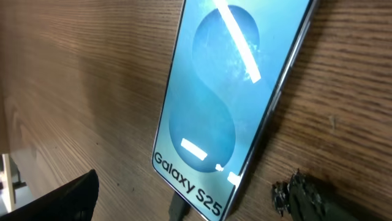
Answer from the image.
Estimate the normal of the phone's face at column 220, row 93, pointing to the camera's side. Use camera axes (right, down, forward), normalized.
(-0.64, 0.13, -0.76)
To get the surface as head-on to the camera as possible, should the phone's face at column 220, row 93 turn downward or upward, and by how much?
Turn it 4 deg upward.
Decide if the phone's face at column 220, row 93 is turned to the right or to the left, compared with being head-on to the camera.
To the left.
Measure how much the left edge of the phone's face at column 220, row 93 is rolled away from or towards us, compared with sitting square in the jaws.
40 deg away from us.
